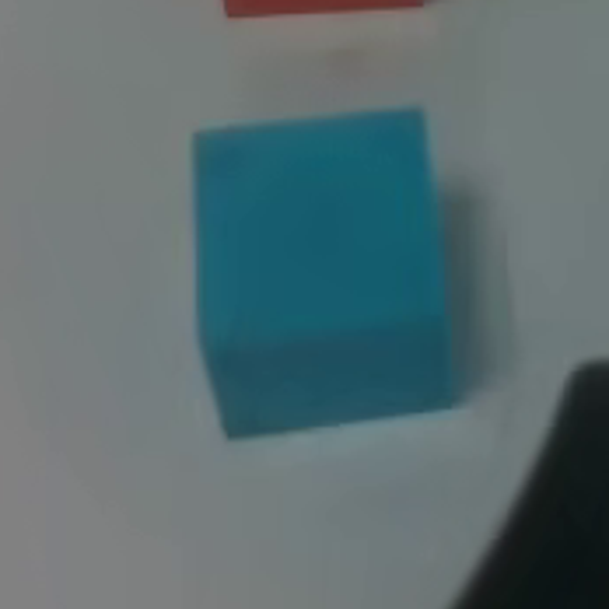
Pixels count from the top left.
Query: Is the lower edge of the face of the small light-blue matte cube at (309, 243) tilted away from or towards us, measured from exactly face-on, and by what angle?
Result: towards by 28°
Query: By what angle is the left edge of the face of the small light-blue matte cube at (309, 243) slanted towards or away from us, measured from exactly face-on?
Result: away by 6°
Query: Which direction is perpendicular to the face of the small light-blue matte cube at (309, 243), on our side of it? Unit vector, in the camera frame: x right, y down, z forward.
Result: x=-0.09, y=-0.44, z=-0.89
